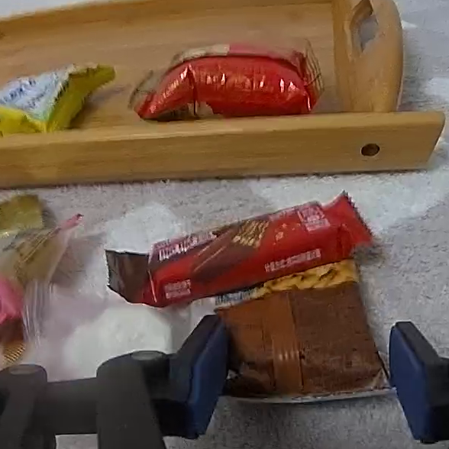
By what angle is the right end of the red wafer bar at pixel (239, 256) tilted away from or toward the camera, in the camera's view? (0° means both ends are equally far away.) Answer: 2° toward the camera
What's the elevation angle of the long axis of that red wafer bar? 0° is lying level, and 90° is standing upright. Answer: 8°
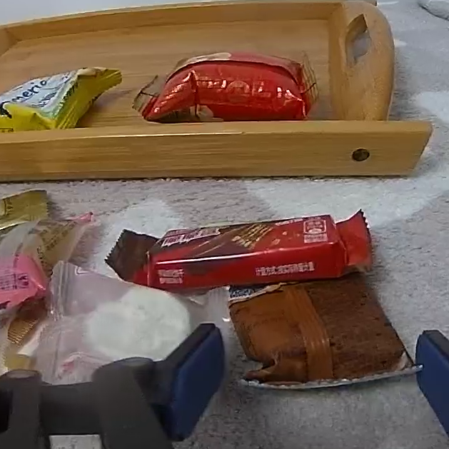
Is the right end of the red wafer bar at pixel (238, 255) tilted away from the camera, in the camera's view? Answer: no
